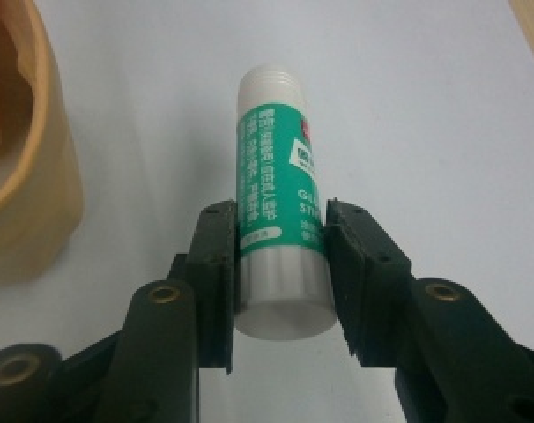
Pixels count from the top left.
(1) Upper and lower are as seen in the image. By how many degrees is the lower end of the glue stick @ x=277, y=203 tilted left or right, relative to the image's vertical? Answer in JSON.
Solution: {"direction": "right", "degrees": 4}
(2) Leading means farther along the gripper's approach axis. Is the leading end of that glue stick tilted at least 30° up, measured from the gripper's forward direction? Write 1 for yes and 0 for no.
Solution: 1
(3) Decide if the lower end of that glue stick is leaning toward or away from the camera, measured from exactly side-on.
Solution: Toward
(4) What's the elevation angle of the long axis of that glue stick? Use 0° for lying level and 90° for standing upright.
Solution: 11°
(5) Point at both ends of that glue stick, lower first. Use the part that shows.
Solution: x=288, y=339 and x=267, y=65
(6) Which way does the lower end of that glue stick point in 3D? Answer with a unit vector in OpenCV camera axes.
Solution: [0.05, 0.87, -0.49]
